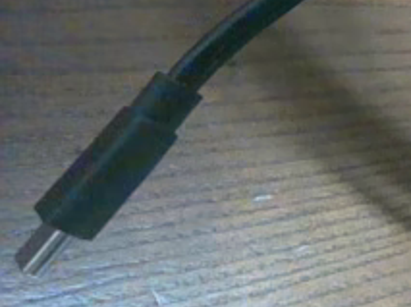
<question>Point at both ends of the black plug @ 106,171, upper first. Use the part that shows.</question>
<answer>181,83 and 20,270</answer>
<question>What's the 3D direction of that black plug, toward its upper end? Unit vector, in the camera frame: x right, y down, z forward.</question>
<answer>(0.55, -0.83, 0.10)</answer>
